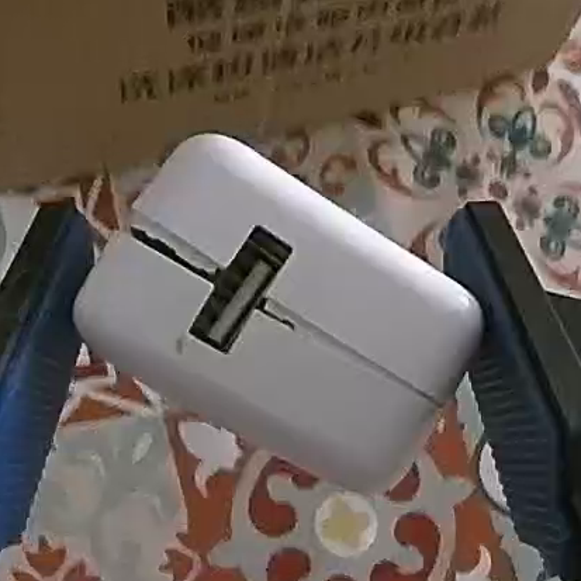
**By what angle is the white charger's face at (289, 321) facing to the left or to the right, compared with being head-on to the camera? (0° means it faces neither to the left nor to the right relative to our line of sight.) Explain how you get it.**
Normal (right, down, forward): x=0.18, y=0.02, z=-0.98
Result: Right by 10 degrees.

